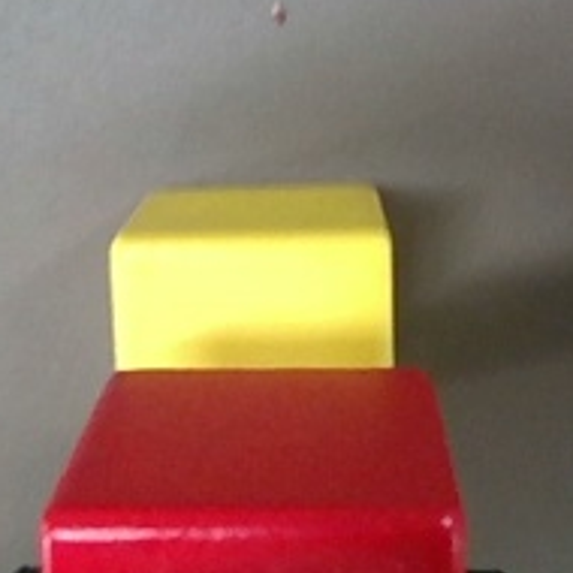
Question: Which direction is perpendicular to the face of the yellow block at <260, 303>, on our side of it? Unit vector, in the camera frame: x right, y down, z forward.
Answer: [-0.06, 0.22, -0.97]

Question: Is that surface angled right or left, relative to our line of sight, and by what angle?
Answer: 5 degrees left

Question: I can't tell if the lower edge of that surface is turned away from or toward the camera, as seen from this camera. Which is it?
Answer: Away from the camera

